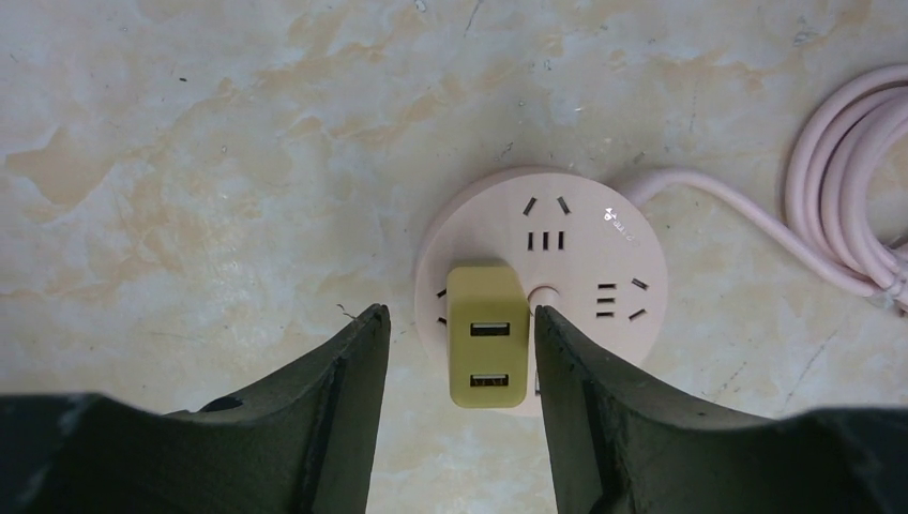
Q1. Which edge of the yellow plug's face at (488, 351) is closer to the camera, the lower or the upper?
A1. The upper edge.

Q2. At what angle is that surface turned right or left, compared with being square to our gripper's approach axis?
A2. 1° right.

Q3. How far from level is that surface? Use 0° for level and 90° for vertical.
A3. 3°.

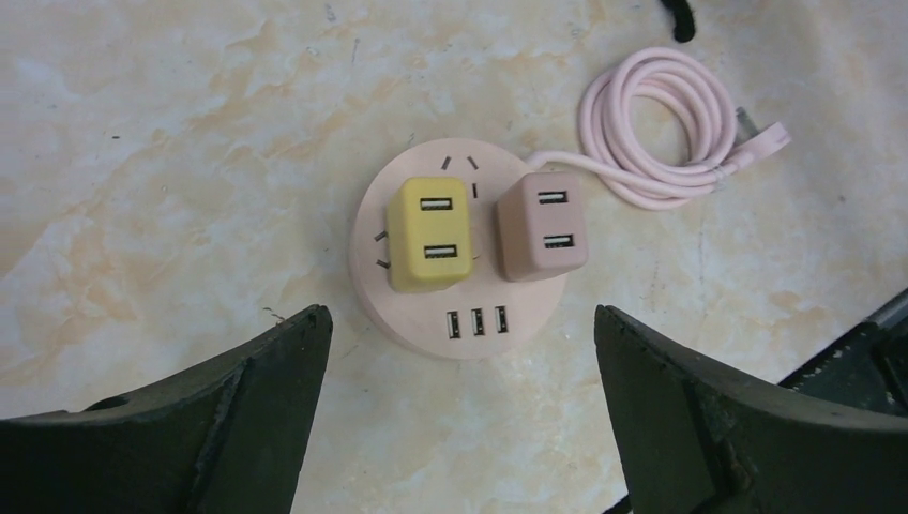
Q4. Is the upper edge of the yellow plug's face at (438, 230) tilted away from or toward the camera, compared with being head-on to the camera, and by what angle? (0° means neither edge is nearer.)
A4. 11° away from the camera.

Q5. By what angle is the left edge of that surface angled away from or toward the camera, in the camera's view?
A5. 14° toward the camera.

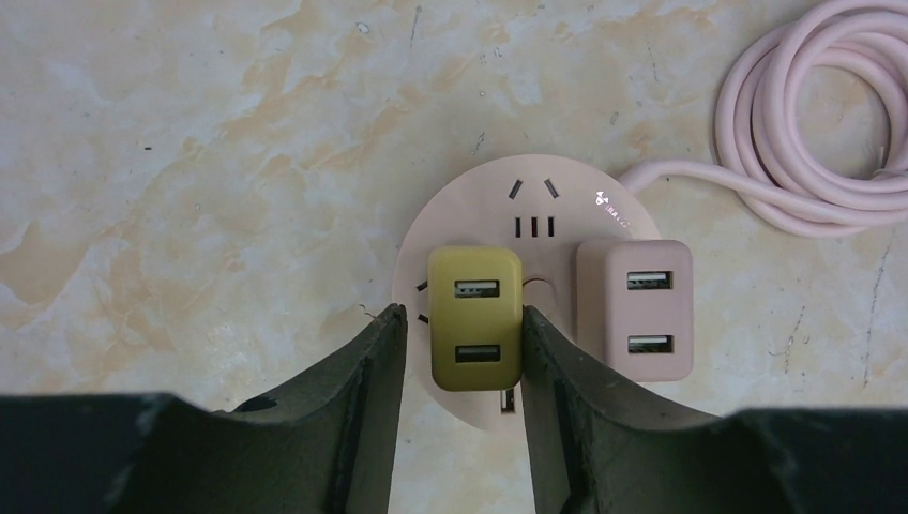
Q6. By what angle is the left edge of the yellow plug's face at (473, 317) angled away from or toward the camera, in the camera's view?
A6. 6° toward the camera.

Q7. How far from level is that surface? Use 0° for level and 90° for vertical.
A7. 1°.

